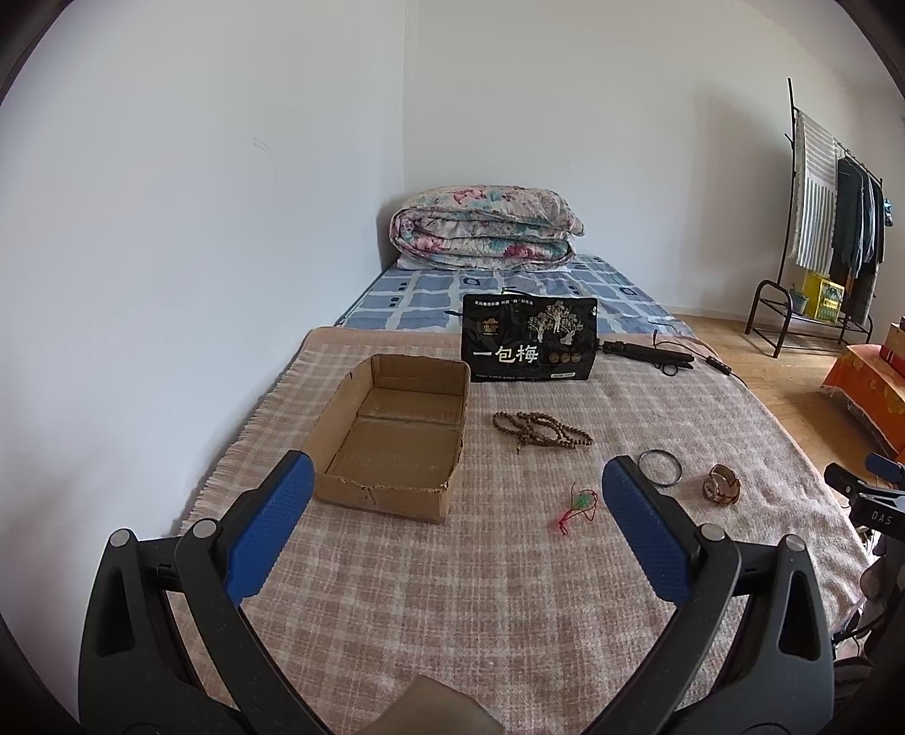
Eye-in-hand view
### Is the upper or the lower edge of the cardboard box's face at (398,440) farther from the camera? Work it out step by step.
Normal (right, down, forward): (0.02, -0.86, -0.50)
Result: Upper.

